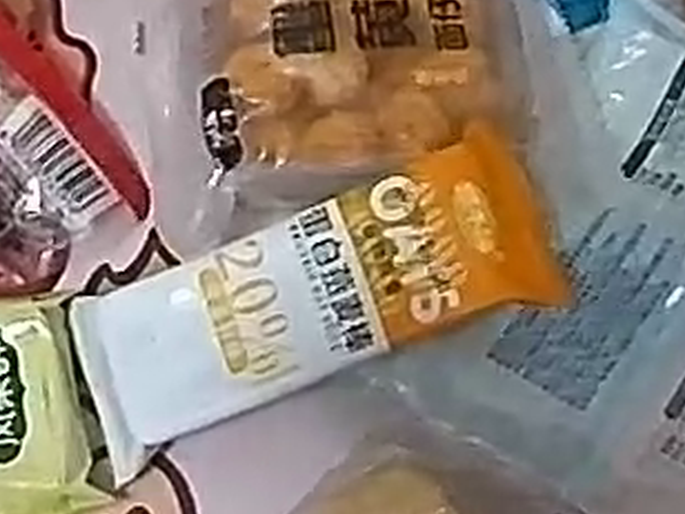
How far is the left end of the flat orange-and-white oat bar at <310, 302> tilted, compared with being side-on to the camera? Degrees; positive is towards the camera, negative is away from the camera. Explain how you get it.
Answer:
Ends: left <82, 398>; right <536, 199>
Axis, right to left (right, down, forward): x=-0.90, y=0.41, z=0.17
Result: -12
